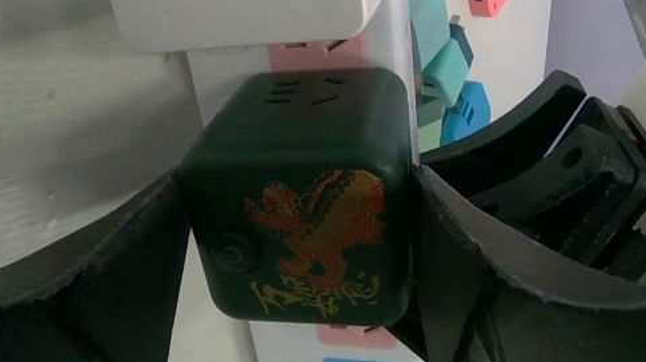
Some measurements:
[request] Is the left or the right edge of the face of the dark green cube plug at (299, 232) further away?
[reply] left
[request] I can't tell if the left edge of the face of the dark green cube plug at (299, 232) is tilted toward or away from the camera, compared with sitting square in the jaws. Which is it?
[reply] away
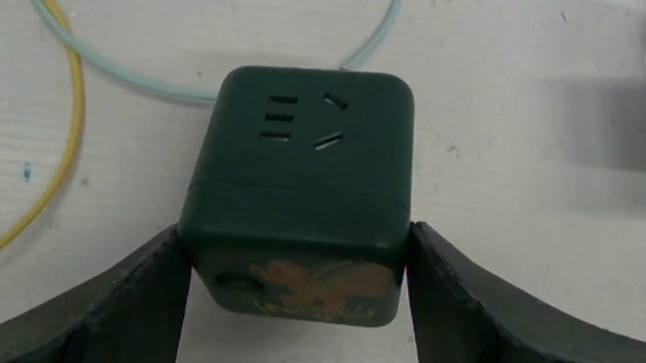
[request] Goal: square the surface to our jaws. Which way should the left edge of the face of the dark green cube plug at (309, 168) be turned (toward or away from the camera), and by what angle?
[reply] turn it 2 degrees toward the camera
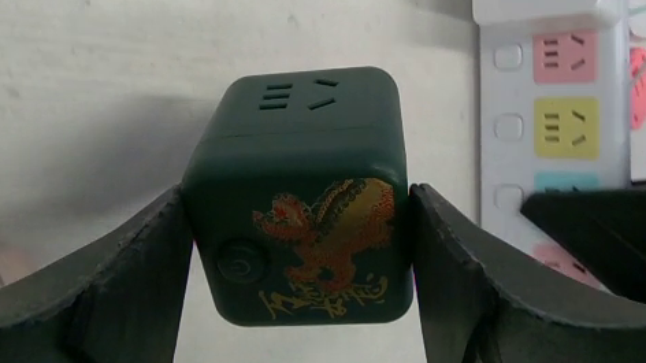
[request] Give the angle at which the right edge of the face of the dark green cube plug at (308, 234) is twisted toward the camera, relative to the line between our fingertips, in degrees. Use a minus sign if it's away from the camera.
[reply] 4
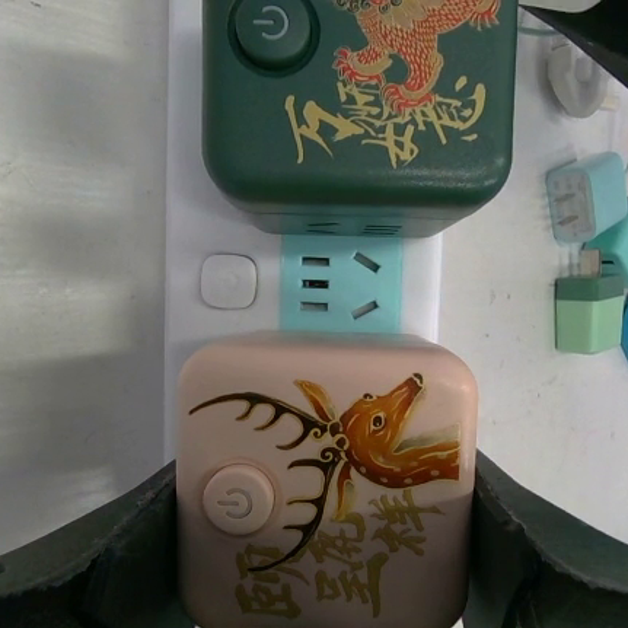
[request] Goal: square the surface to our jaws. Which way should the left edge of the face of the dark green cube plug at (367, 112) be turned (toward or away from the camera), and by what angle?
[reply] turn it 1 degree away from the camera
